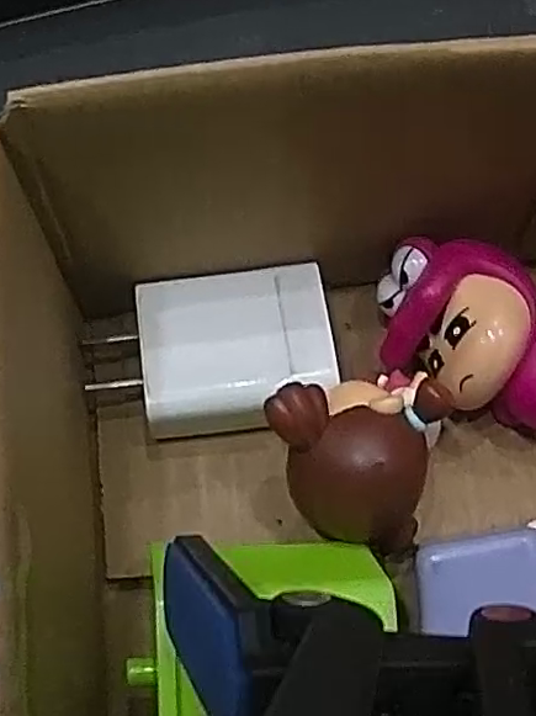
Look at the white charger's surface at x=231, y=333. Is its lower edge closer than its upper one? yes
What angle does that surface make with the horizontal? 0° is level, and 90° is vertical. 1 degree
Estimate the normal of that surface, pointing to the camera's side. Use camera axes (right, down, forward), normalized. [-0.01, -0.35, -0.94]
